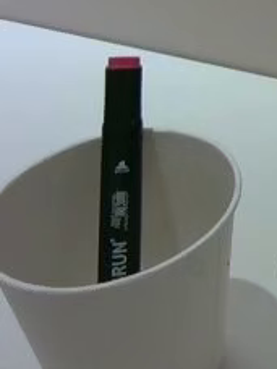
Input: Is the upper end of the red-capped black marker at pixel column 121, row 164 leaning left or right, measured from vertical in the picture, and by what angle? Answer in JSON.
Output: {"direction": "right", "degrees": 1}
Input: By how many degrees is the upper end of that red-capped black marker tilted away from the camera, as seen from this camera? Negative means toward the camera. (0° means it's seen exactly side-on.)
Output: -5
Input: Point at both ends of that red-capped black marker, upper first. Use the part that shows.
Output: column 124, row 57 and column 118, row 279
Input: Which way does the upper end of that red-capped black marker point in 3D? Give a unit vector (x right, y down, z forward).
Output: x=-0.05, y=-0.99, z=-0.12
